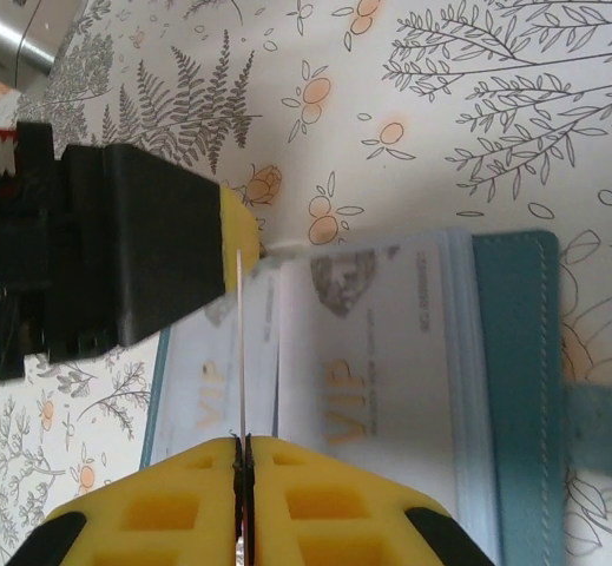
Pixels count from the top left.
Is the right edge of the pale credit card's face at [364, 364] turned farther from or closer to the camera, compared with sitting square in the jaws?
closer
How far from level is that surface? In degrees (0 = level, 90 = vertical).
4 deg
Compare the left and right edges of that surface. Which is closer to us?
right
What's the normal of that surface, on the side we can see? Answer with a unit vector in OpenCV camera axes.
[-0.51, -0.23, -0.82]
